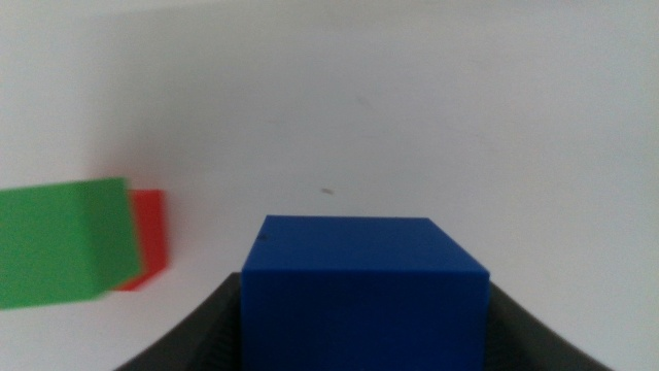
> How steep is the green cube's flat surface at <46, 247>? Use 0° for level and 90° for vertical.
2°
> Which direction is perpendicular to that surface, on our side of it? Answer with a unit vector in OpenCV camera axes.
[0.00, 0.05, -1.00]
